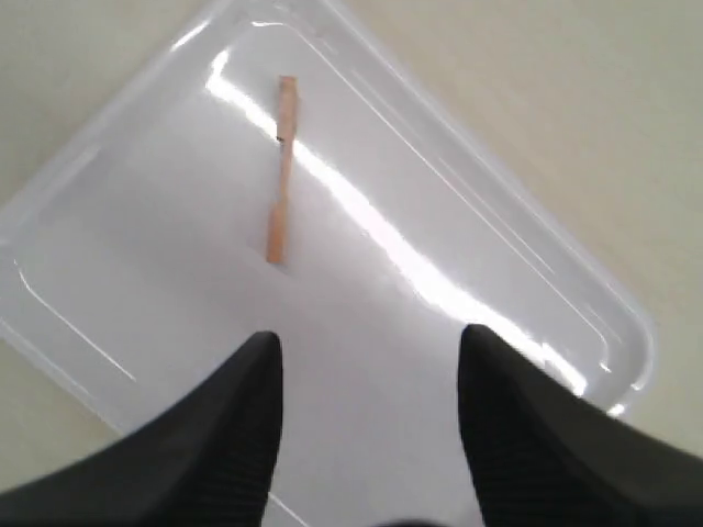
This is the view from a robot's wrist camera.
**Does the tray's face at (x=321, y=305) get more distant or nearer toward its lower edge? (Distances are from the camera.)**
More distant.

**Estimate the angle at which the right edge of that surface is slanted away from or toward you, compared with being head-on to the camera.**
4° away.

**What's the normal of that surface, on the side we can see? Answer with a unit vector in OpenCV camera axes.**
x=0.11, y=0.11, z=-0.99

